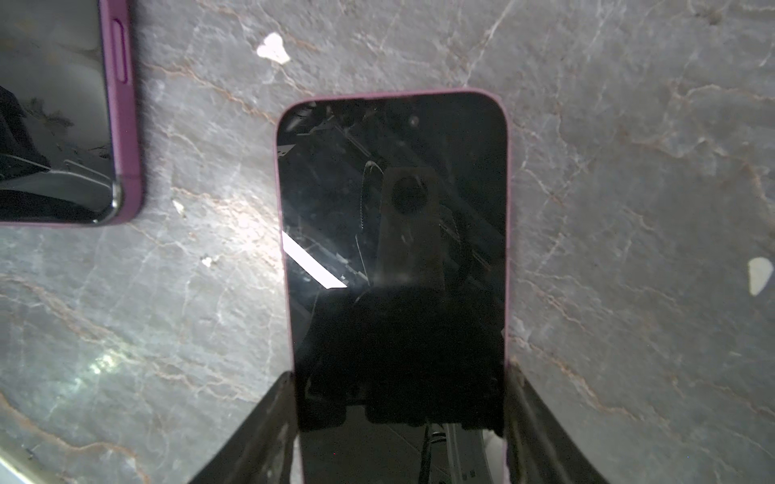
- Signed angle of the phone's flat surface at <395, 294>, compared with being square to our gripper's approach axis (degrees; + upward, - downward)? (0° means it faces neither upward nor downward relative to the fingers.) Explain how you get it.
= Normal (right, down, forward): x=-0.05, y=0.14, z=-0.99
Fingers: x=0.02, y=-0.48, z=0.88
Result: 21
